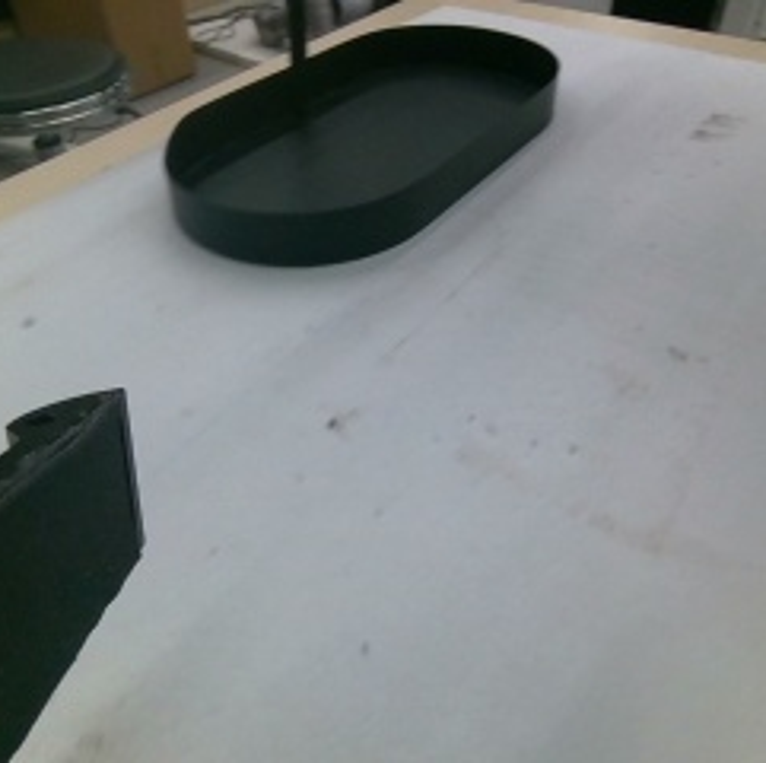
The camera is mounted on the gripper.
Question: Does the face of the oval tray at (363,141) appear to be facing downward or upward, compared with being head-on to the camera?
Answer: up

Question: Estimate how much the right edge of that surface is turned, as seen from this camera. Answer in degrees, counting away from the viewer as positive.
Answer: -4

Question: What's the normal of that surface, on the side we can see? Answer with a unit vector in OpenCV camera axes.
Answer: x=-0.02, y=-0.72, z=-0.70

